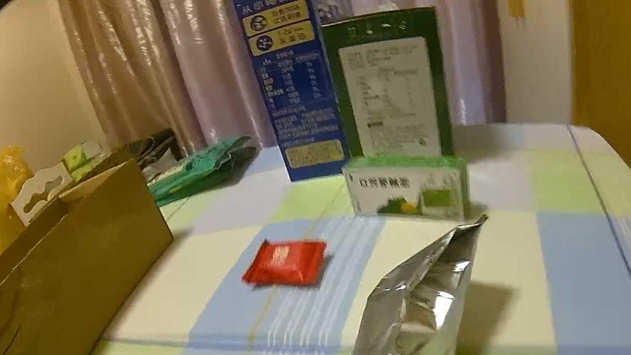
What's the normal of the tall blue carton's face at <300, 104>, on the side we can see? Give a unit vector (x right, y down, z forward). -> [-0.26, 0.43, -0.86]
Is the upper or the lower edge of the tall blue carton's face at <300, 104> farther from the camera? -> The lower edge
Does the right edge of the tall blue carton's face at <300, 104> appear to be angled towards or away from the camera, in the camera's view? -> Towards the camera
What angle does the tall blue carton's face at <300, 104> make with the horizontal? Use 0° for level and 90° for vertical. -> 89°
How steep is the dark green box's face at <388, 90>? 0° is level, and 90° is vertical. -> 90°
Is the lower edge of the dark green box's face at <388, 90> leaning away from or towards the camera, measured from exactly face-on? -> Away from the camera
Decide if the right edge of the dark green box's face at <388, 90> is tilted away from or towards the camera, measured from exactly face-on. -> Towards the camera
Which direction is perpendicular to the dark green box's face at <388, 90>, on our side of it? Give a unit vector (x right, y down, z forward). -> [-0.29, 0.44, -0.85]
